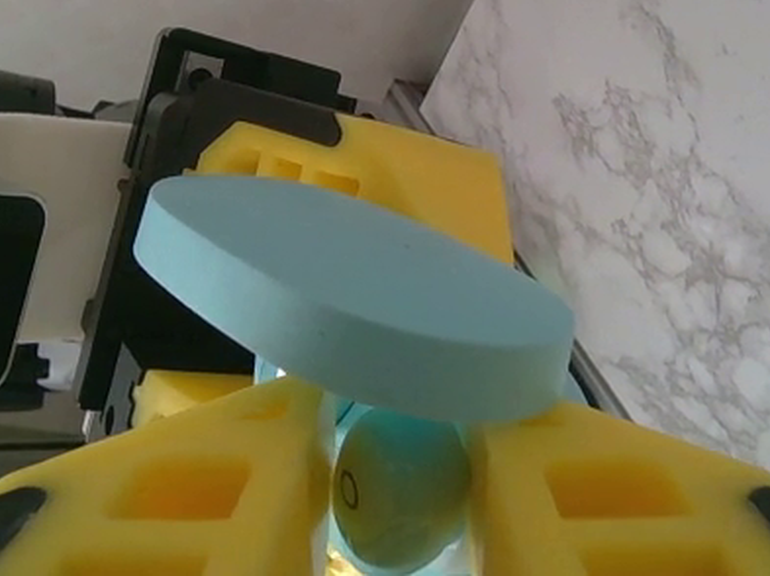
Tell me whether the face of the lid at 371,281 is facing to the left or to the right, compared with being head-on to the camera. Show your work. Normal (right, down, forward): x=0.22, y=-0.90, z=-0.38
Result: To the right.
